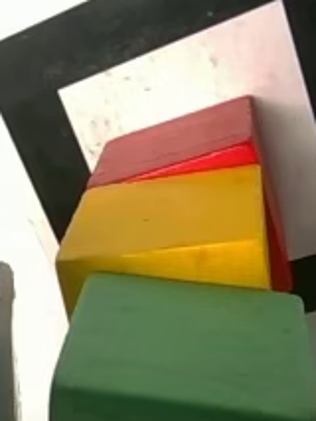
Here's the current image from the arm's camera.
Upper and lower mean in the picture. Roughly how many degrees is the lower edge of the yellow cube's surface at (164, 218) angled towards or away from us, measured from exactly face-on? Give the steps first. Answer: Normal (right, down, forward): (-0.16, -0.91, -0.38)
Result: 67 deg towards us
